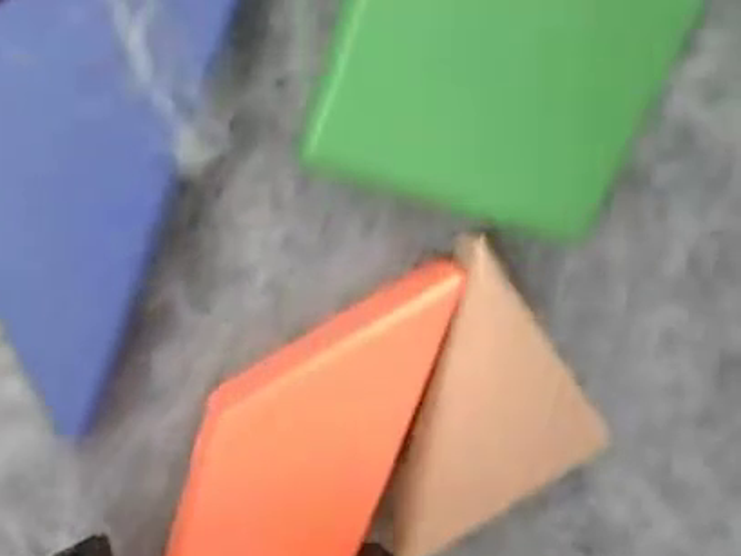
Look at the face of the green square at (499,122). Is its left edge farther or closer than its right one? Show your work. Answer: Normal (right, down, forward): x=0.27, y=0.27, z=-0.92
Result: Closer.
